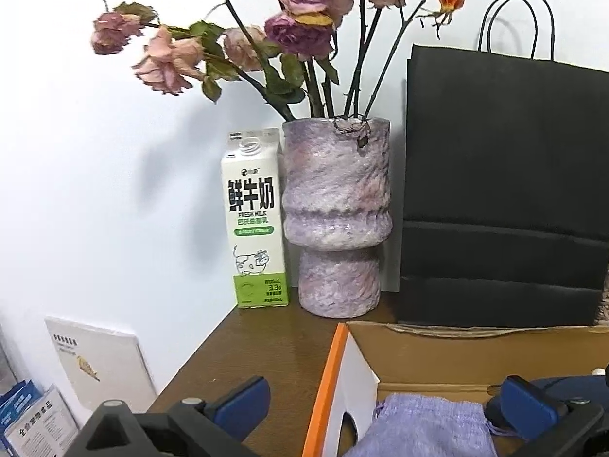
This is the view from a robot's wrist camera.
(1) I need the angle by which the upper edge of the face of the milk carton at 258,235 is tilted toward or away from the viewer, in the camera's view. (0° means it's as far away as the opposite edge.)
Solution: Toward by 15°
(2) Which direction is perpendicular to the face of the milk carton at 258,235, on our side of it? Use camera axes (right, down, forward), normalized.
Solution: [-0.05, 0.24, -0.97]
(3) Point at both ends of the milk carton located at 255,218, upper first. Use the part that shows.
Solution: 254,130 and 262,307
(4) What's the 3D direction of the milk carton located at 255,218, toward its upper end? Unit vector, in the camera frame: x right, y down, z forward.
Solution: [-0.02, -0.97, -0.23]
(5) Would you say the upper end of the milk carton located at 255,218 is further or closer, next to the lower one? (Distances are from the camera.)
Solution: Closer
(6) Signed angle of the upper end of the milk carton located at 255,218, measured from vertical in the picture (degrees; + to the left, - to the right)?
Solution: 2
